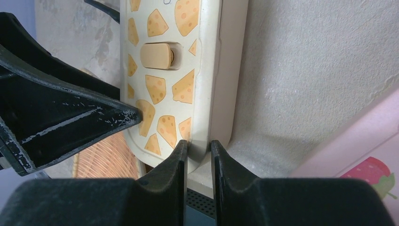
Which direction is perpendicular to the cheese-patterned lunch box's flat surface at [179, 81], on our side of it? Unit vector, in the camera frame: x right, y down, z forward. x=-0.60, y=0.11, z=-0.79
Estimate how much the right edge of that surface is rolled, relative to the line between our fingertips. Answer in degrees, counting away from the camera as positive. -36
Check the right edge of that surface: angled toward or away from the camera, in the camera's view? Toward the camera.
